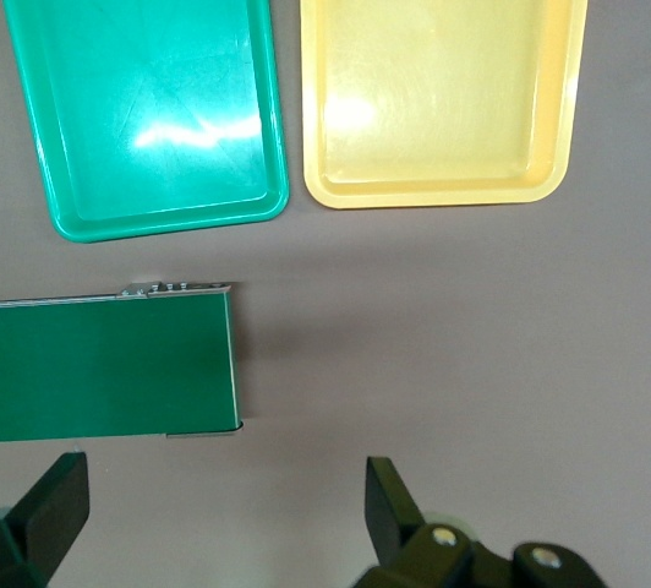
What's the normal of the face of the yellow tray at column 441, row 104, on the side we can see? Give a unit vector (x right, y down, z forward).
x=0.11, y=0.24, z=-0.96
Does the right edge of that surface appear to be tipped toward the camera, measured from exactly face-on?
nope
